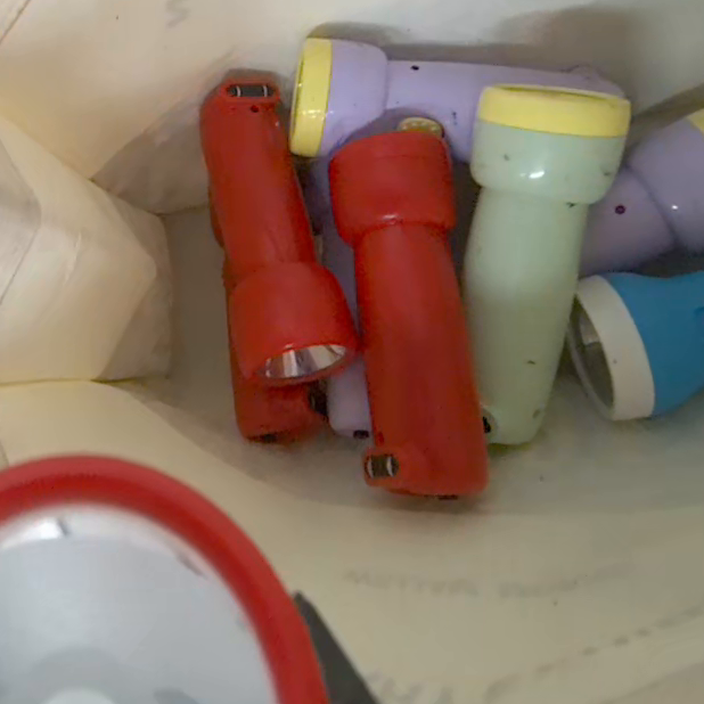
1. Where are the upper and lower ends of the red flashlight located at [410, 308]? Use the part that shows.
[385, 132] and [437, 496]
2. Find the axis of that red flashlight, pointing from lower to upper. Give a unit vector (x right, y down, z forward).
x=-0.09, y=-0.99, z=0.12
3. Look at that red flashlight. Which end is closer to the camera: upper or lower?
Lower.
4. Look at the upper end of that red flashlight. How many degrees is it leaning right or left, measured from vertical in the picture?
8 degrees left.
